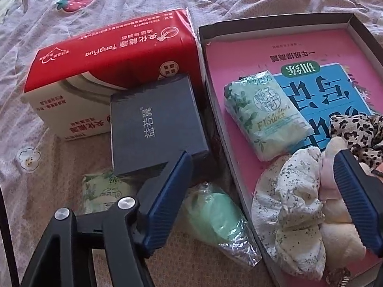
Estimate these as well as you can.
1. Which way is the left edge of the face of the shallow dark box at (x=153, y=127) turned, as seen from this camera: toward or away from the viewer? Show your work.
Normal (right, down, forward): x=-0.21, y=-0.40, z=-0.89
Result: Away.
